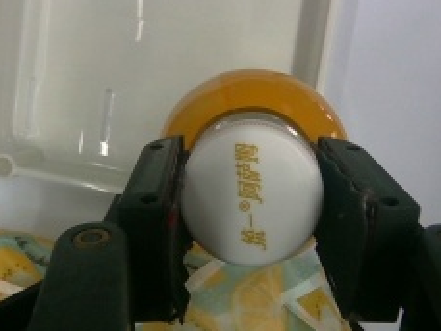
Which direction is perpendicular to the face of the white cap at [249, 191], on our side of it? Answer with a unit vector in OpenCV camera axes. (-0.06, 0.17, -0.98)
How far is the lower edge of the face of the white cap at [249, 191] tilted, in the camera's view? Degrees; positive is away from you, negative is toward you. 13
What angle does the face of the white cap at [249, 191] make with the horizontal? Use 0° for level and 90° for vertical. 2 degrees
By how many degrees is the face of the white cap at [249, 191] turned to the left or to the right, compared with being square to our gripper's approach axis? 4 degrees left
